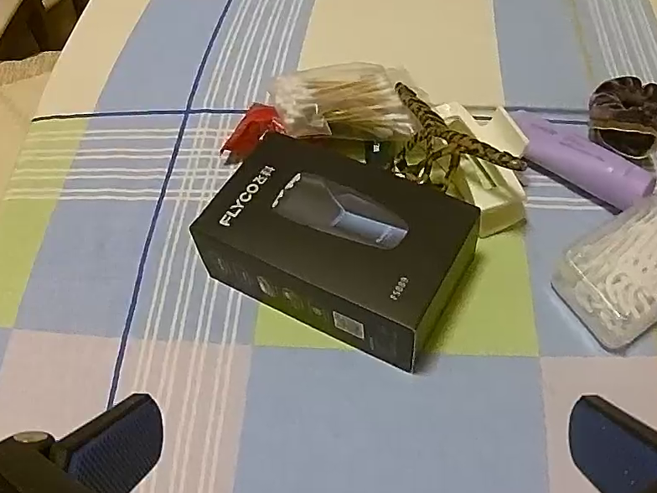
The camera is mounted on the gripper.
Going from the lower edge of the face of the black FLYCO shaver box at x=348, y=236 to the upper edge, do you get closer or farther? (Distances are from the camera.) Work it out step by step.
Normal (right, down, forward): x=-0.08, y=-0.57, z=-0.82
Result: Farther.
